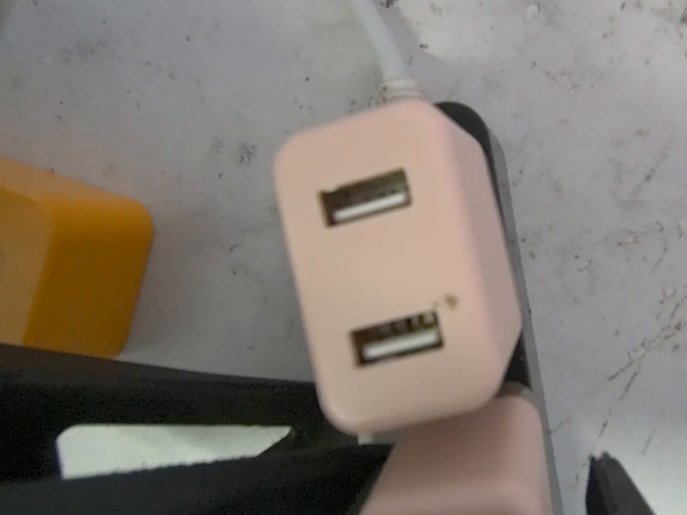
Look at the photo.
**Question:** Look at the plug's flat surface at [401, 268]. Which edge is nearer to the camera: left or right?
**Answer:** the right edge

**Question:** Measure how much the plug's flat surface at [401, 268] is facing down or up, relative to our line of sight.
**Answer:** down by 4°

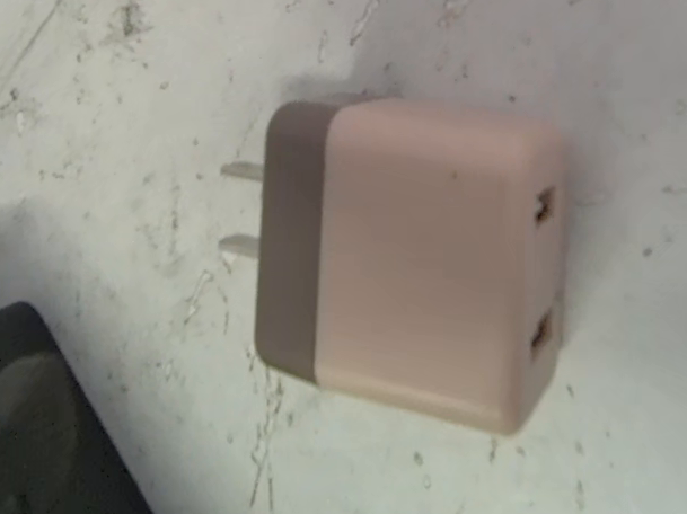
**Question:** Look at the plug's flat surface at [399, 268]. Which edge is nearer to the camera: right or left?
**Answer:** the right edge

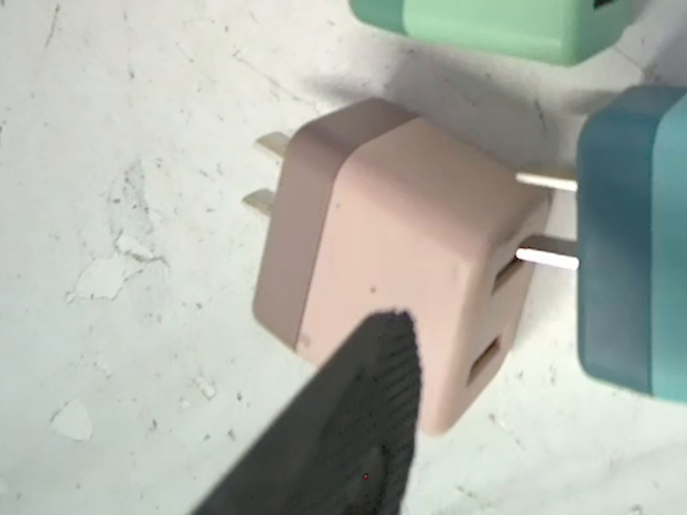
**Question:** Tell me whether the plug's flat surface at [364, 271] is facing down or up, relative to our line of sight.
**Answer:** down

